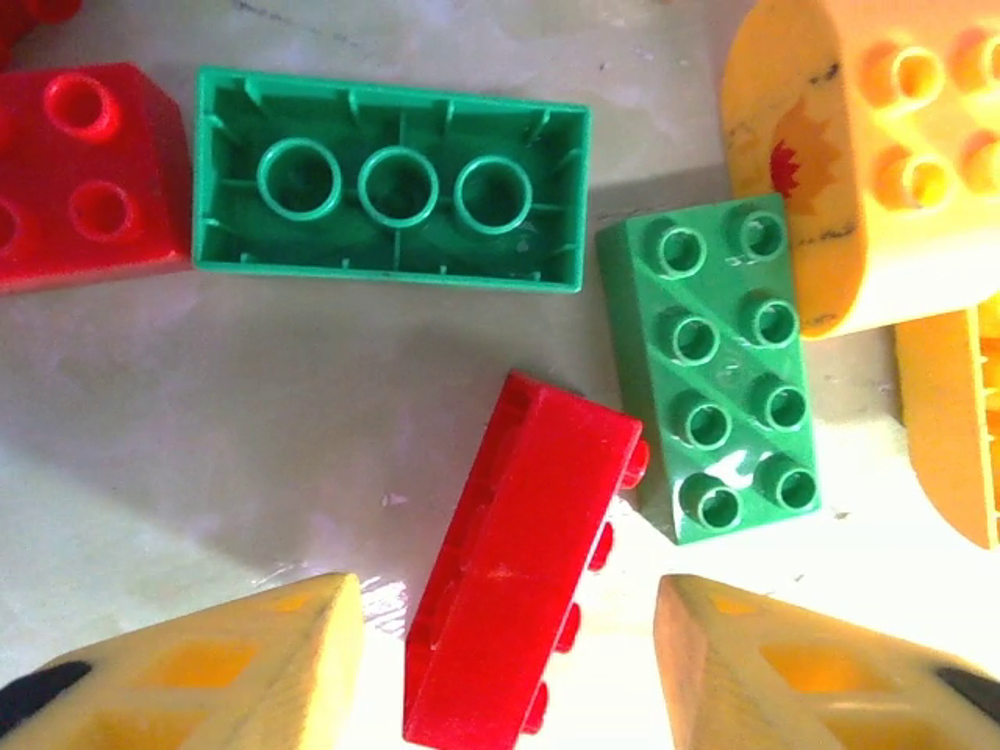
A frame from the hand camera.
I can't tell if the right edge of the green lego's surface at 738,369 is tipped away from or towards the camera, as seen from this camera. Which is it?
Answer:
Away.
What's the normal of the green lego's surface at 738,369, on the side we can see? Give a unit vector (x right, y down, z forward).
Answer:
[0.11, 0.07, -0.99]
